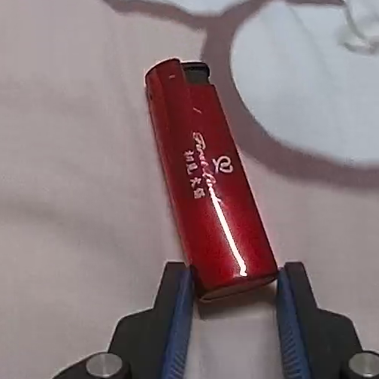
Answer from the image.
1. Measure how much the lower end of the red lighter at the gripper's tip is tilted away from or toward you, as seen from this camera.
toward by 32°
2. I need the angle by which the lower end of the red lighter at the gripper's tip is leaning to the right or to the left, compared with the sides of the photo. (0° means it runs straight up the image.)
right by 17°
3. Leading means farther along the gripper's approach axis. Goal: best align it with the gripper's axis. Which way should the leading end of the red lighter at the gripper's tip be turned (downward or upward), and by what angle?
turn it down by 43°
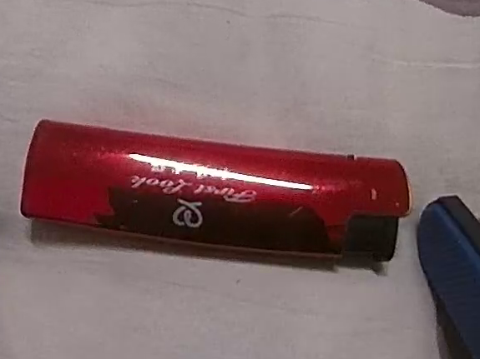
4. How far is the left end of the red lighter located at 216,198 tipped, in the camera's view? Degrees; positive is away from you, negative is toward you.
0
